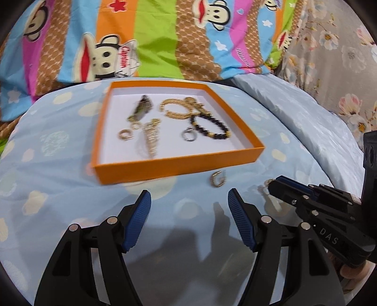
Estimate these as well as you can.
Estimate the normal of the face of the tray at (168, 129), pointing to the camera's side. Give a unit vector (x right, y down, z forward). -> [0.22, -0.66, -0.72]
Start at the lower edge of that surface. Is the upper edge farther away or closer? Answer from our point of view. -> farther away
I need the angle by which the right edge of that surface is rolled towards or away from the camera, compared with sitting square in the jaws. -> away from the camera by 12 degrees
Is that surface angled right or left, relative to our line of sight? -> right
